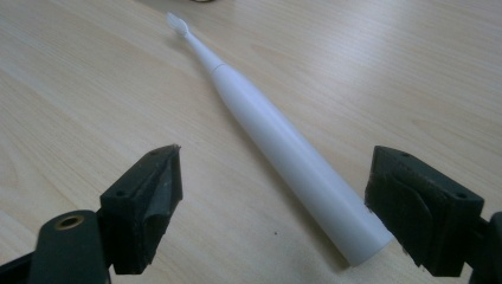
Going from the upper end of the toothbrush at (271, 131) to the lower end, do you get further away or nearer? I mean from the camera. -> nearer
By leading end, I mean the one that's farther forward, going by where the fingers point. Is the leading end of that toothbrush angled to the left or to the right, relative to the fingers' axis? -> left
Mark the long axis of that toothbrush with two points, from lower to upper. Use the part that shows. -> (375, 252) and (169, 12)
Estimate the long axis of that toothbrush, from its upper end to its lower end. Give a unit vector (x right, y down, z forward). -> (0.54, 0.69, -0.49)
